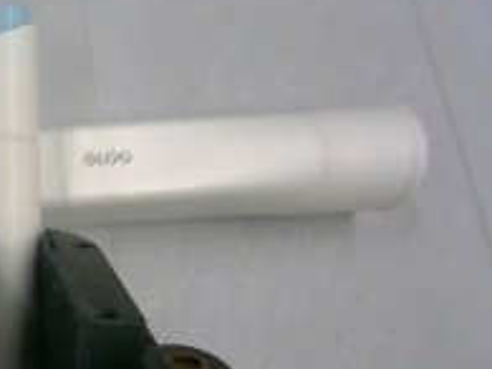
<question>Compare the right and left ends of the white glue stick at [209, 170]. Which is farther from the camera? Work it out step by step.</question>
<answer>Ends: right [425, 159]; left [42, 179]
Axis, left to right (right, down, forward): [0.91, -0.03, 0.42]
Result: the right end</answer>
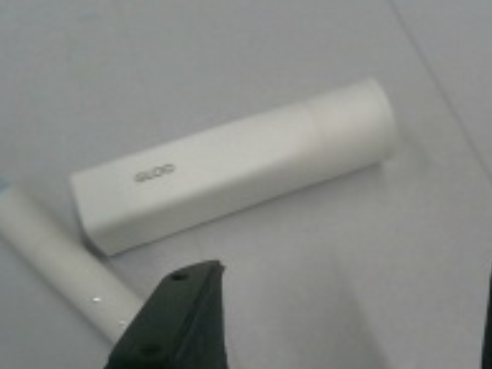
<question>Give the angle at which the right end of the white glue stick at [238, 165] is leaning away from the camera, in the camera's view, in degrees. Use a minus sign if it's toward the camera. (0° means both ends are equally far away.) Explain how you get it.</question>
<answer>Ends: right [392, 116]; left [79, 217]
Axis, left to right (right, down, forward): [0.95, -0.31, 0.07]
Result: 4</answer>
